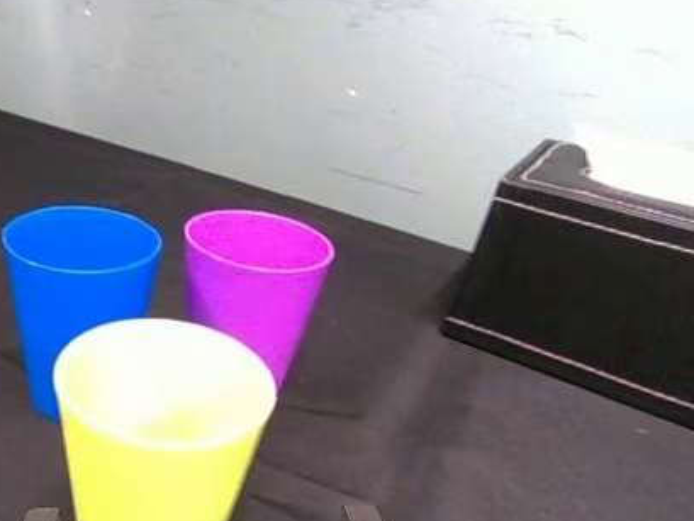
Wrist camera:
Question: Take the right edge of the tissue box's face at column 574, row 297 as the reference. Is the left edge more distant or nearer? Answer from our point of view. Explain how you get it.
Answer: Normal (right, down, forward): x=-0.39, y=0.30, z=-0.87
Result: more distant

